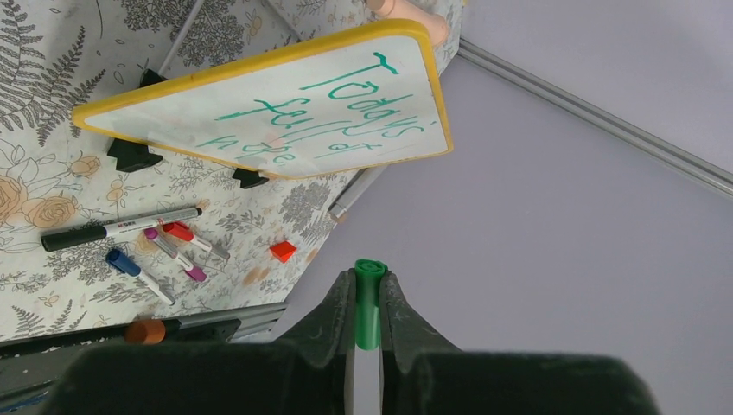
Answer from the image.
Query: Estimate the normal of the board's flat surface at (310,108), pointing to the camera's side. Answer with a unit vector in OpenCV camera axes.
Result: [0.13, 0.99, -0.08]
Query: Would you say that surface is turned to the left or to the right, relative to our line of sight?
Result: To the right.
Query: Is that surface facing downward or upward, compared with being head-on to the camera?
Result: Downward.
